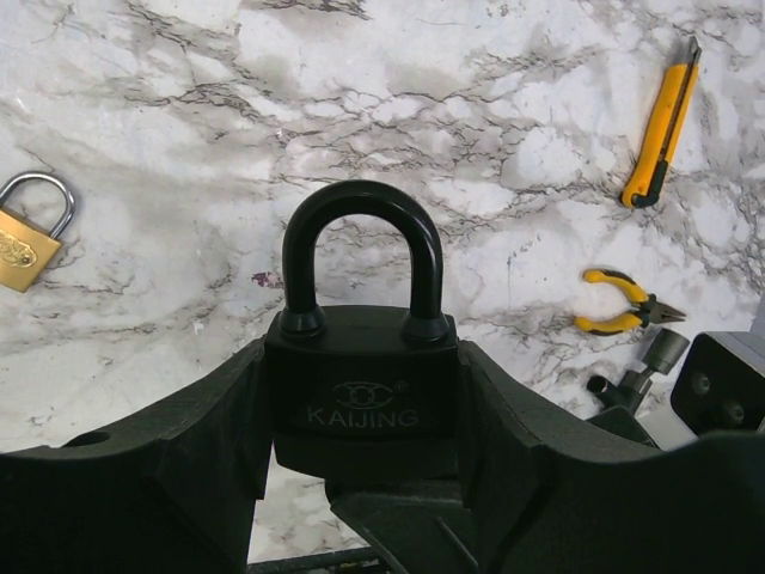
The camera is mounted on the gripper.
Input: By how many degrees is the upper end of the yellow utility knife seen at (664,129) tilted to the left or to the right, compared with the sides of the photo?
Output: To the right by 18 degrees.
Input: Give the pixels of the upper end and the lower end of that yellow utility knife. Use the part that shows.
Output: (695,37) and (638,208)
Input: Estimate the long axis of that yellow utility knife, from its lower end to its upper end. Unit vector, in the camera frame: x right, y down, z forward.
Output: x=0.28, y=-0.96, z=-0.07
